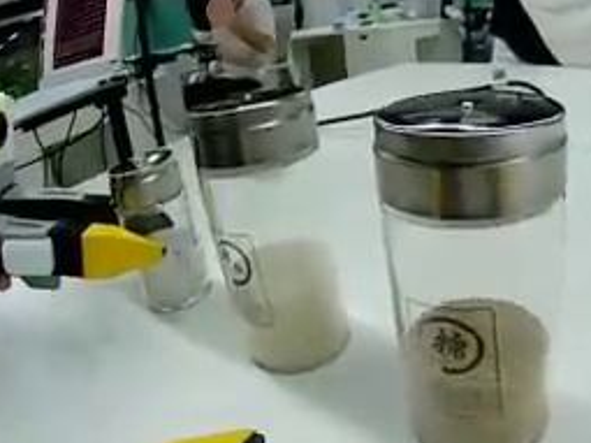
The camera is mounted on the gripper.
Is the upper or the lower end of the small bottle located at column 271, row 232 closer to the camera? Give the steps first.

Ends: upper column 248, row 93; lower column 305, row 369
Axis, lower to upper (right, down, forward): x=-0.17, y=-0.93, z=-0.34
Result: Upper.

